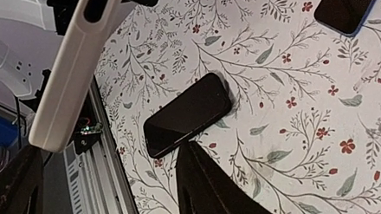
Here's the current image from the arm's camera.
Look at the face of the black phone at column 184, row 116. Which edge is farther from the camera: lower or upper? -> Upper
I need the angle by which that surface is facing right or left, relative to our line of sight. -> 39 degrees left
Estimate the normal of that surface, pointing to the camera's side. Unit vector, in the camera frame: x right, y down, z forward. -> (-0.58, -0.33, -0.75)
